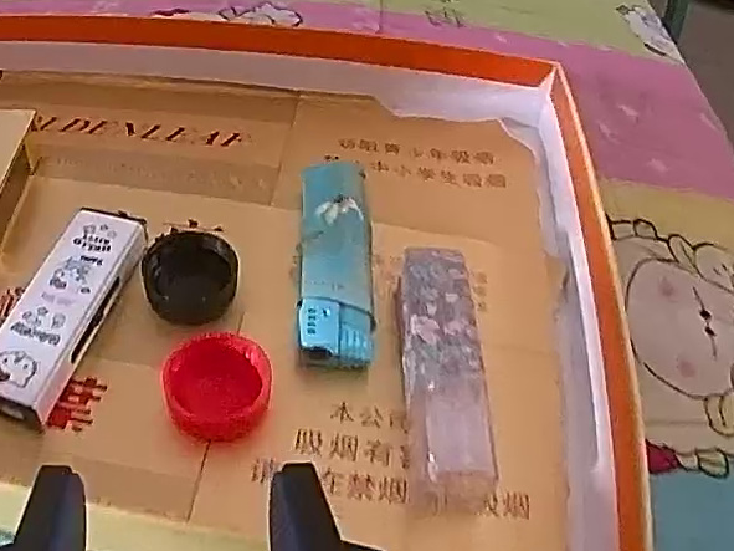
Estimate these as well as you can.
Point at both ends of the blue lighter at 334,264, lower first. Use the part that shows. 332,368 and 335,159
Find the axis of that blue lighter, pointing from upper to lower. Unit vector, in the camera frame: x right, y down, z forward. (0.01, 0.75, -0.66)
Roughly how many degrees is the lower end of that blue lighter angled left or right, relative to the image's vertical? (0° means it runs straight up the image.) 1 degree left.
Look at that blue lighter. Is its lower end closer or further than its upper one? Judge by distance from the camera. Closer.
